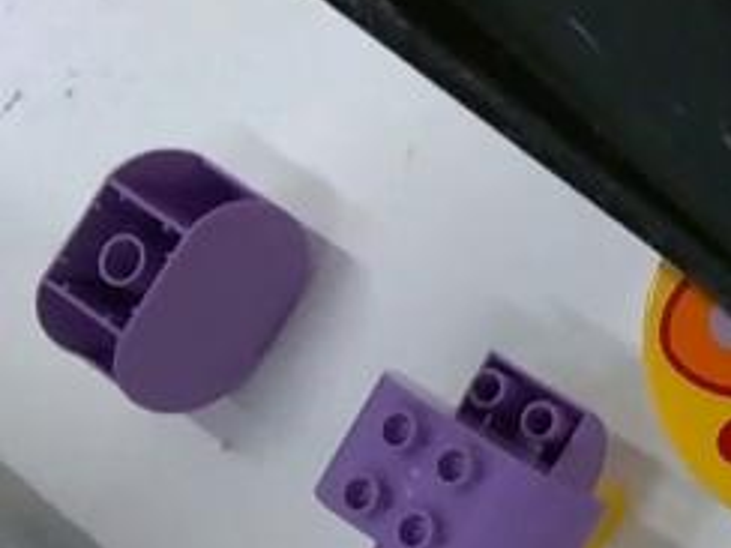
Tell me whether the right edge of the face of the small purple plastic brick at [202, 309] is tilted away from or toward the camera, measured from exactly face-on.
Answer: away
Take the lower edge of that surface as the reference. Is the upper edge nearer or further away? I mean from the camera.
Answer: nearer
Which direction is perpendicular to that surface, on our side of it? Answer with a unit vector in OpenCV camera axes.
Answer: [0.61, 0.44, -0.65]
